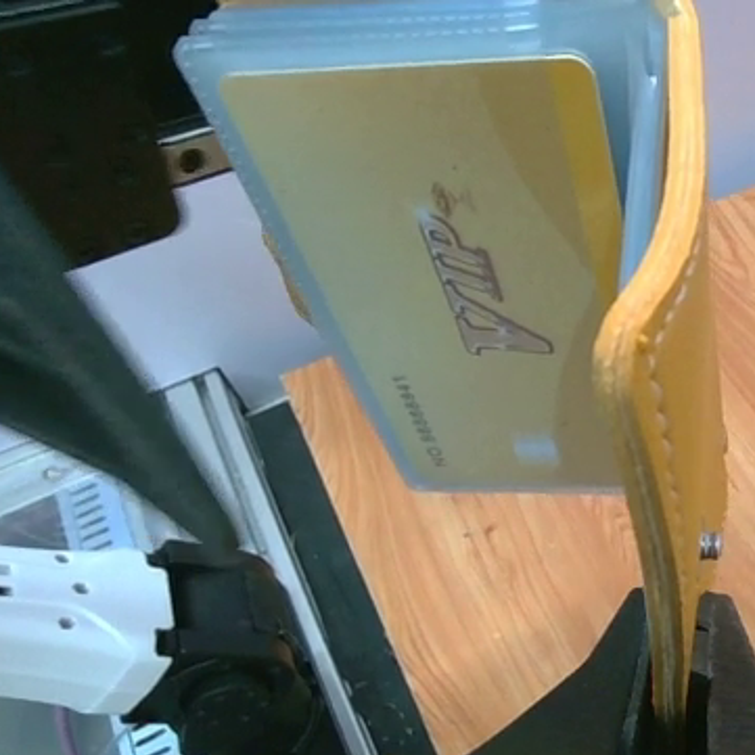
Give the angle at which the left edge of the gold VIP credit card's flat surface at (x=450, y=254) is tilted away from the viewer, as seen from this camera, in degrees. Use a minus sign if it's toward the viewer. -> 18
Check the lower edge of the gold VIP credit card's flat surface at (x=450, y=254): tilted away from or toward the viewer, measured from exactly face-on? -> Away.
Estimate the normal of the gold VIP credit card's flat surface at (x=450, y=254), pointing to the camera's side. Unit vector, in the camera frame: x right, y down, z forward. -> x=-0.30, y=0.61, z=-0.73
